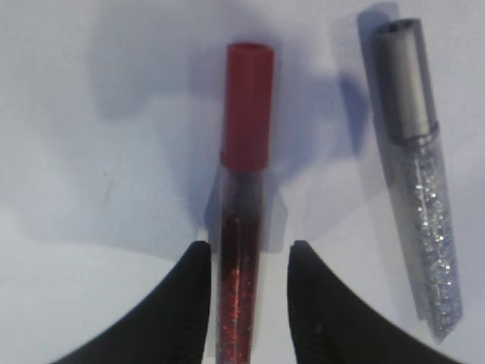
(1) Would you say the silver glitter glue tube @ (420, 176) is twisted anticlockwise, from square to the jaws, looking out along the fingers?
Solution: Yes
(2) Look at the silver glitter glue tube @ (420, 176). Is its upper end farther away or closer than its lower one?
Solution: Closer
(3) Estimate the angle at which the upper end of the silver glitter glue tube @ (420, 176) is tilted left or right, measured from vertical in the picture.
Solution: Left by 11 deg
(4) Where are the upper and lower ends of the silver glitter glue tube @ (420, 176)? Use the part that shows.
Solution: (391, 22) and (452, 342)
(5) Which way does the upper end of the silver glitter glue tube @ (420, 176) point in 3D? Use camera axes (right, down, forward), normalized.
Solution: x=-0.37, y=-0.79, z=-0.48
